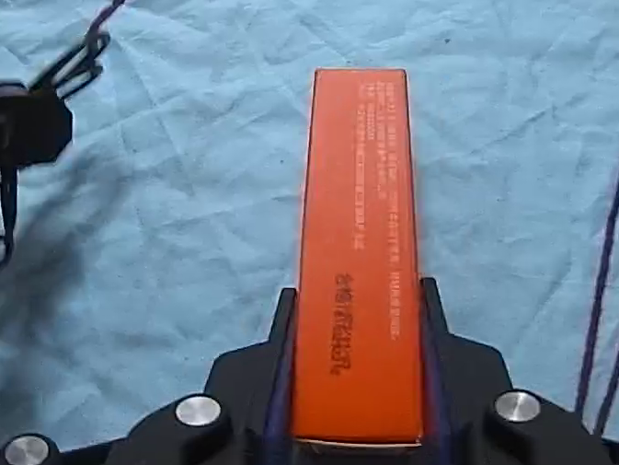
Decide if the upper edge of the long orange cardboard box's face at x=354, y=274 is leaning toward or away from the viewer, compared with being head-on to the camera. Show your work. Normal (right, down, forward): (-0.12, -0.50, -0.86)
Result: away from the viewer
